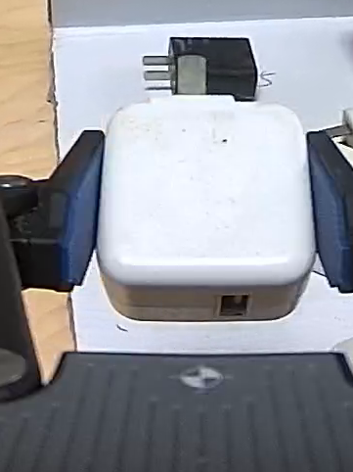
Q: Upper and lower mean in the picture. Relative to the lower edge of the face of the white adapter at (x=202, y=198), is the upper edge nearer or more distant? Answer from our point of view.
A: more distant
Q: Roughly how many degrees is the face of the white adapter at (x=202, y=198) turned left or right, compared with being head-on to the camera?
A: 0°
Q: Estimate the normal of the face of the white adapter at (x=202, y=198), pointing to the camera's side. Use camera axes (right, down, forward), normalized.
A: (-0.03, -0.50, -0.87)
